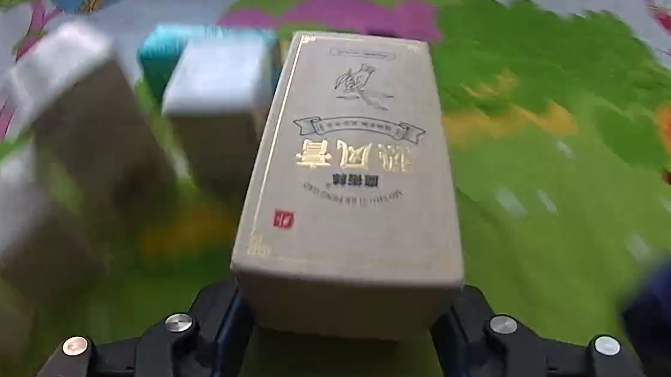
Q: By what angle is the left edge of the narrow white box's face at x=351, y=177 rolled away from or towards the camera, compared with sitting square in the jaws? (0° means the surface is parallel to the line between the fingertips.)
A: 0°
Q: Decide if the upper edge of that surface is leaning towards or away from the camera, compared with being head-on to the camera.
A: Away
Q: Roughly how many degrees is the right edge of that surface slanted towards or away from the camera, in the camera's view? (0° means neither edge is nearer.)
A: 3° away
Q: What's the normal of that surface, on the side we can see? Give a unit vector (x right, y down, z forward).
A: (0.01, -0.55, -0.84)
